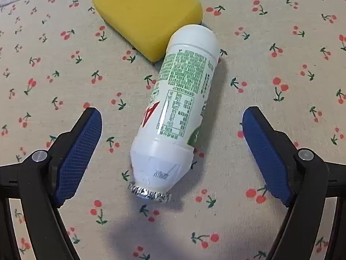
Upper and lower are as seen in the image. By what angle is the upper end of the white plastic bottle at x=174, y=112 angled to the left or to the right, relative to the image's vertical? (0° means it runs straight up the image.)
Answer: 16 deg right
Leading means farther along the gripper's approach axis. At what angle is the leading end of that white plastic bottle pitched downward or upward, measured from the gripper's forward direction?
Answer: 46 deg up
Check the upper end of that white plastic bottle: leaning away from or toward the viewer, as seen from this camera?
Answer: away
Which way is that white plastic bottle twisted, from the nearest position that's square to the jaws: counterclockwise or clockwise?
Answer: CW
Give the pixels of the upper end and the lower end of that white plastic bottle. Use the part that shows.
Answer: x=198, y=24 and x=147, y=199
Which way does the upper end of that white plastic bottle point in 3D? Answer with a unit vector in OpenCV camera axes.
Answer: [0.27, -0.95, 0.15]
